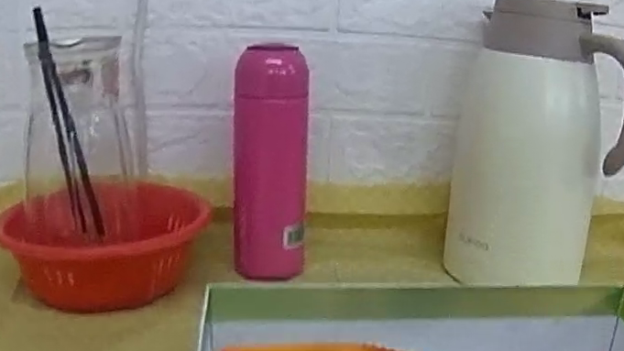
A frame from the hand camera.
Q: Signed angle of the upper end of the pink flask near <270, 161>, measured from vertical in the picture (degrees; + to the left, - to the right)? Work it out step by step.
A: Ends: upper <273, 44>; lower <269, 279>
Result: -1
